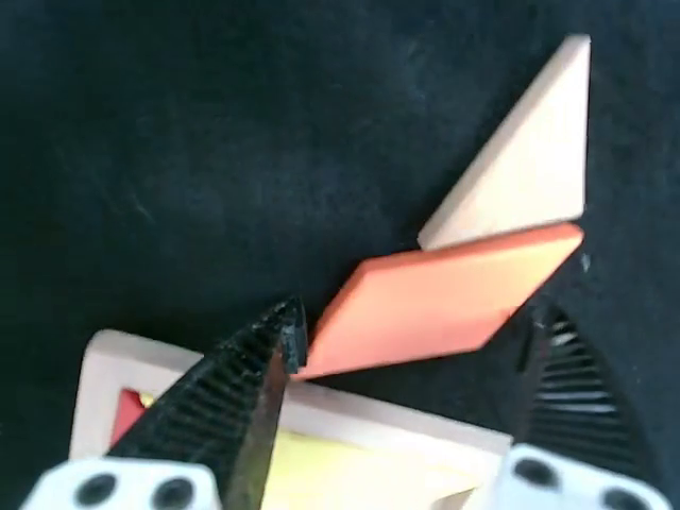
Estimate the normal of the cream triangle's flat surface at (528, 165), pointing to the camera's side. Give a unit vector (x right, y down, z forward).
[0.06, 0.46, -0.89]
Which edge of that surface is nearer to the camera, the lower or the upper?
The upper edge.
